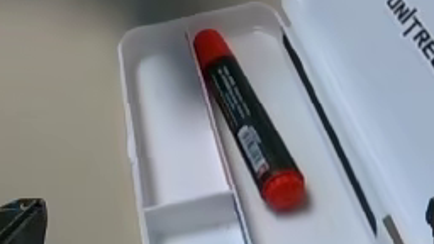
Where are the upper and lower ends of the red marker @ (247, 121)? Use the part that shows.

(201, 31) and (294, 209)

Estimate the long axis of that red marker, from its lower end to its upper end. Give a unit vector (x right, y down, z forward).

[-0.28, -0.59, 0.76]

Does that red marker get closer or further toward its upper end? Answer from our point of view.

Further.

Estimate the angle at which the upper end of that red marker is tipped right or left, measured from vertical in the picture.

Left by 28 degrees.

